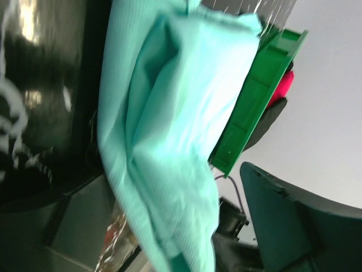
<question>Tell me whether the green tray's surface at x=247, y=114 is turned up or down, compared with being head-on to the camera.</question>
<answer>down</answer>
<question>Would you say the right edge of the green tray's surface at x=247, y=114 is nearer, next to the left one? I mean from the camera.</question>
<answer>yes</answer>
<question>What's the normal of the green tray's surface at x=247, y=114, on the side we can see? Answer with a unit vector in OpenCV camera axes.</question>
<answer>[-0.69, 0.41, -0.60]</answer>
